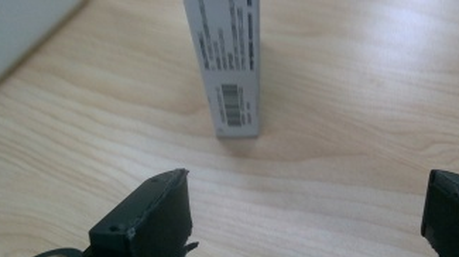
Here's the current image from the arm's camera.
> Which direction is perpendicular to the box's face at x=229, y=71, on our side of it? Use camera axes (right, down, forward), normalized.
[-0.07, 0.81, -0.58]
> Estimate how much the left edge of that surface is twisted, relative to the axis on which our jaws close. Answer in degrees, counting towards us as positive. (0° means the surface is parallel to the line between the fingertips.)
1
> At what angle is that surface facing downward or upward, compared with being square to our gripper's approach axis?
Downward by 44°
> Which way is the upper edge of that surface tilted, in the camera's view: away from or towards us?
Towards us
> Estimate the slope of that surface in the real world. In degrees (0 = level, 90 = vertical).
89°
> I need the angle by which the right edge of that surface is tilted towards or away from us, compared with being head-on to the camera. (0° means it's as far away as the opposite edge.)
Towards us by 6°
